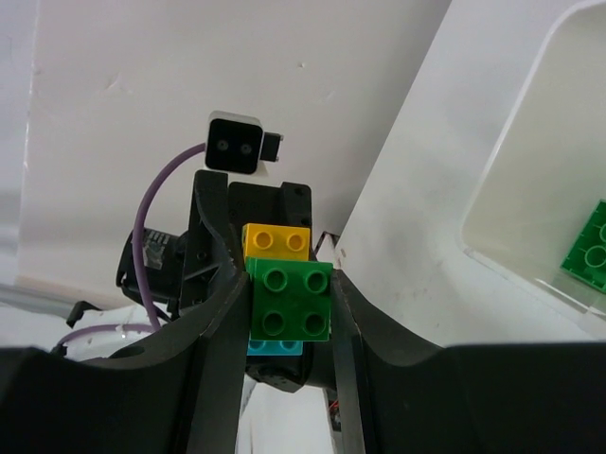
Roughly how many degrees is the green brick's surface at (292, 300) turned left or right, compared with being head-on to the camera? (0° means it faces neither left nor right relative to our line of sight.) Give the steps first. Normal (right, down, forward): x=0.17, y=-0.08, z=-0.98
Result: Right by 8 deg
